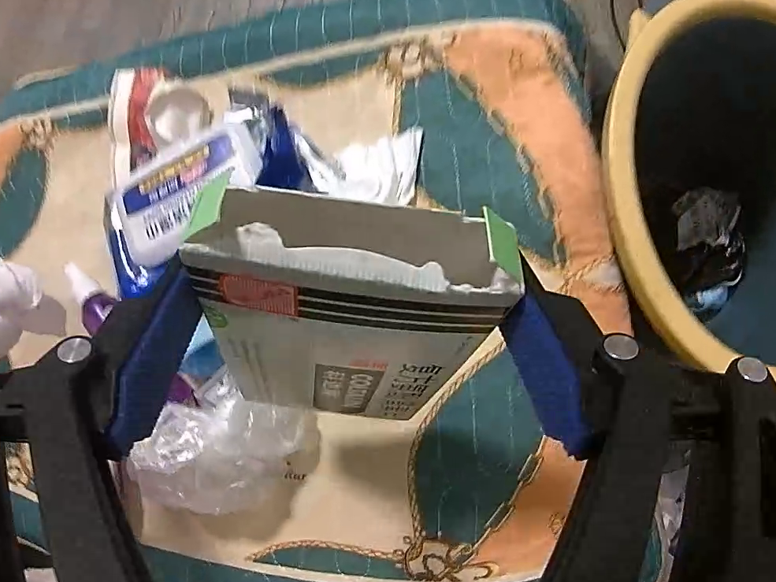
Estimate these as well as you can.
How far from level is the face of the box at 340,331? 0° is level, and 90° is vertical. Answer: 68°.
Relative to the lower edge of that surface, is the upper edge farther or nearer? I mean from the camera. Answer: Nearer.
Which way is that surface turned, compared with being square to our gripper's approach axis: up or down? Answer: Down.
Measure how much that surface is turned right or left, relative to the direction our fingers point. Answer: 7° left.
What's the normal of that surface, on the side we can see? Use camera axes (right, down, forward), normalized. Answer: [-0.05, 0.88, -0.48]
